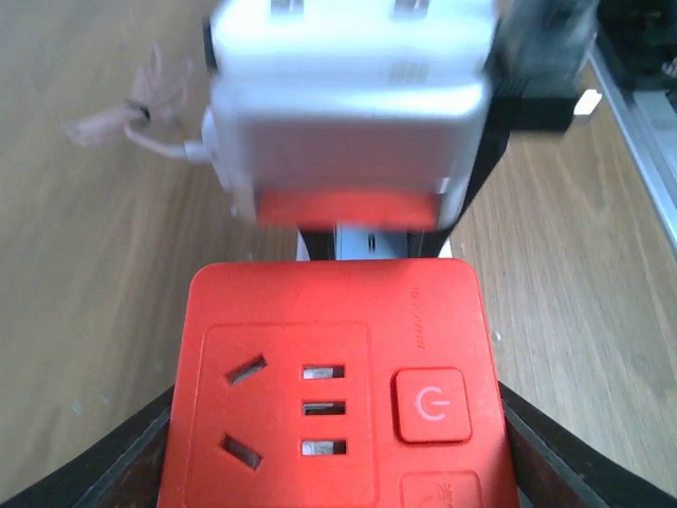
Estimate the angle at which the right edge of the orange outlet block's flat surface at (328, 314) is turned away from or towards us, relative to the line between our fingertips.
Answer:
2° away from us
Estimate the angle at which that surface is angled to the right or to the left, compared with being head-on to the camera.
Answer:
0°
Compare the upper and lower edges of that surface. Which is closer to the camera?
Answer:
the lower edge
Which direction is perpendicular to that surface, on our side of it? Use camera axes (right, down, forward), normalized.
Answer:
[0.03, -0.48, -0.88]
